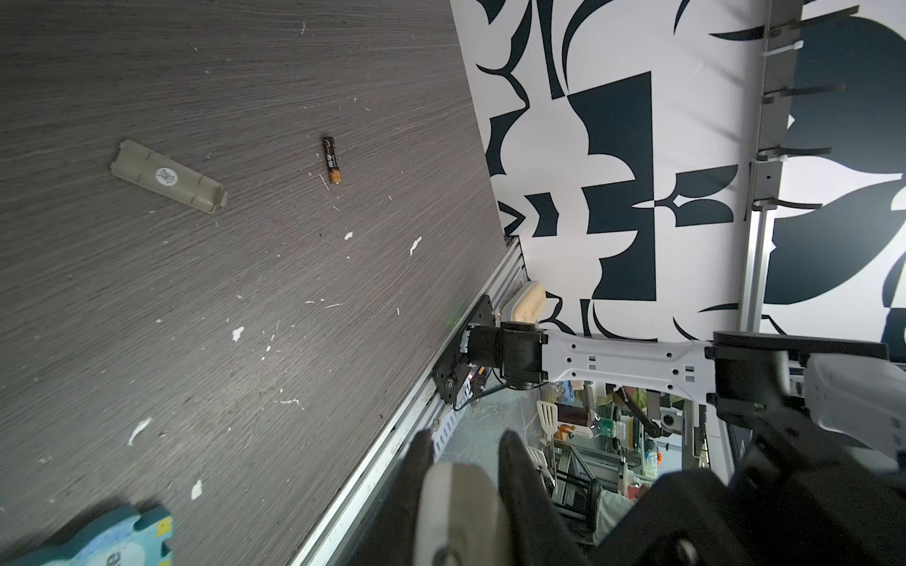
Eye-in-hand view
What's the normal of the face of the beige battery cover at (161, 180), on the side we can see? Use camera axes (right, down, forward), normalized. (0.83, 0.02, -0.55)
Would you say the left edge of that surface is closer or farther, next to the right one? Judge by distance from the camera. closer
